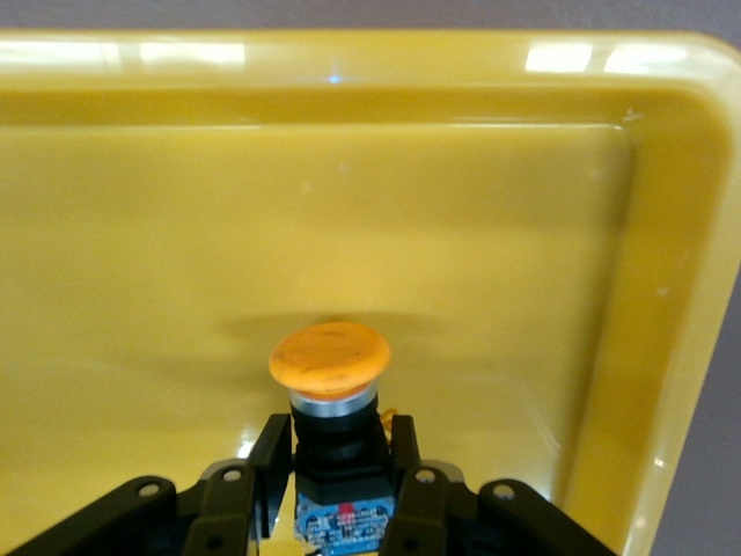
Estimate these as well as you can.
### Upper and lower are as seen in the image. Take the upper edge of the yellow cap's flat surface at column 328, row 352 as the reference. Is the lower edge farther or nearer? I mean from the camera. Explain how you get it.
Normal (right, down, forward): [-0.03, -0.88, -0.47]
Result: nearer

